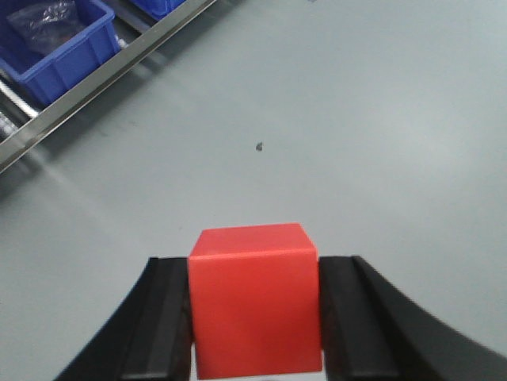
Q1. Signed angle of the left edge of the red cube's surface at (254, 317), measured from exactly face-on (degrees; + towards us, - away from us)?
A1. 5

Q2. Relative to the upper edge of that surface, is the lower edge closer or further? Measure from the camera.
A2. further

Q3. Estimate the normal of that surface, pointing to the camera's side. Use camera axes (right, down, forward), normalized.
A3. [0.07, 0.28, -0.96]

